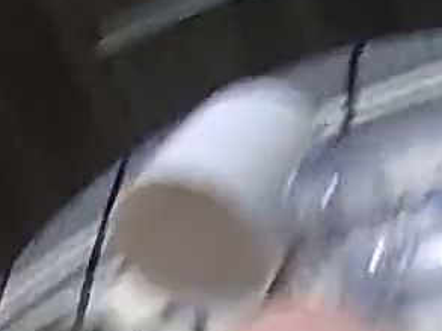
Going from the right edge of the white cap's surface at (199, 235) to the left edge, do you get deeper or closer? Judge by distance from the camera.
Deeper.
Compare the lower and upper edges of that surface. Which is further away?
Lower.
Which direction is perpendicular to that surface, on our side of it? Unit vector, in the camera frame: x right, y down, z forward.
(-0.47, 0.56, -0.68)
